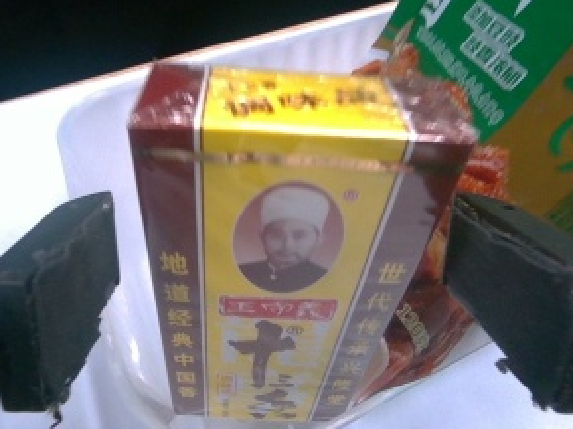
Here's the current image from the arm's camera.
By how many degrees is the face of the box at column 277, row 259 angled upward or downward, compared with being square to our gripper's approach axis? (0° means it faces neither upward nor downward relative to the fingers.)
Down by 17°
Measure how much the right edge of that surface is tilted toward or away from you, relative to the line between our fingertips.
Toward by 1°
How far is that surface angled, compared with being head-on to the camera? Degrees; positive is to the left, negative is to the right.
-4
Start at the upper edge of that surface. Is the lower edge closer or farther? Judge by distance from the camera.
Farther
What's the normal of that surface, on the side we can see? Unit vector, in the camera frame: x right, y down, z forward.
[0.07, 0.62, -0.78]
